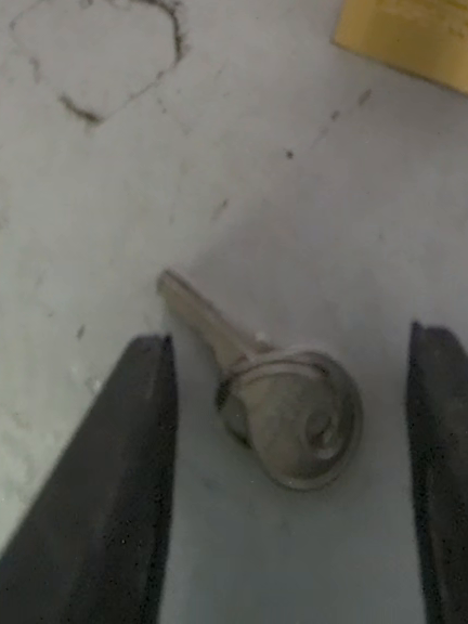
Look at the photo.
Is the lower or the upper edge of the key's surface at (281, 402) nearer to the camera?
Upper.
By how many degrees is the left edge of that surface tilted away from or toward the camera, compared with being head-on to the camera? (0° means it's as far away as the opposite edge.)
0°.
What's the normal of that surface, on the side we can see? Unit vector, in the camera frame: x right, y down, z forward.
(-0.05, 0.25, -0.97)
